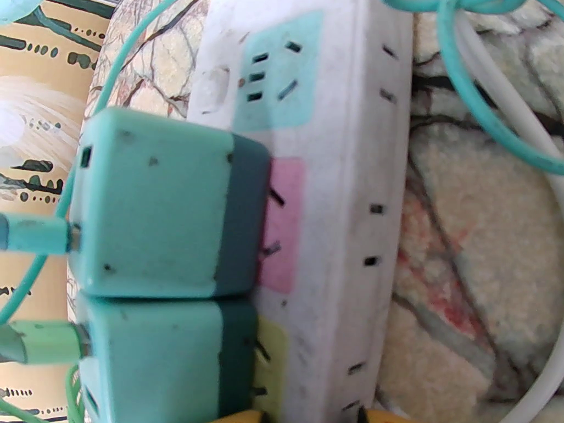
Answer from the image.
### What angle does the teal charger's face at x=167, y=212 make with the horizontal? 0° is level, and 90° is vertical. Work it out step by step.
Normal (right, down, forward): x=0.63, y=0.09, z=-0.77
Up: x=-0.71, y=-0.07, z=-0.70
Result: 85 degrees

